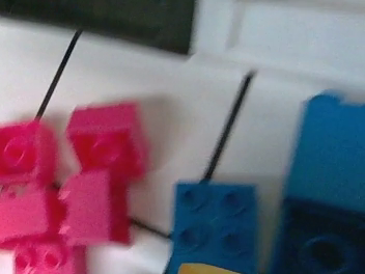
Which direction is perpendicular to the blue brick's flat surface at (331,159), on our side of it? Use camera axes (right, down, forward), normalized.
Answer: x=-0.16, y=-0.32, z=-0.93
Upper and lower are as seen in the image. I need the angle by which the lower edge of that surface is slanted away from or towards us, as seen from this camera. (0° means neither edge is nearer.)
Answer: towards by 16 degrees
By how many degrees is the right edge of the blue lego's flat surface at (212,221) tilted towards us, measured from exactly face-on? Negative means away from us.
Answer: 5
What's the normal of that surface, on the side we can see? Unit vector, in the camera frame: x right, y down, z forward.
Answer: x=-0.15, y=-0.31, z=-0.94
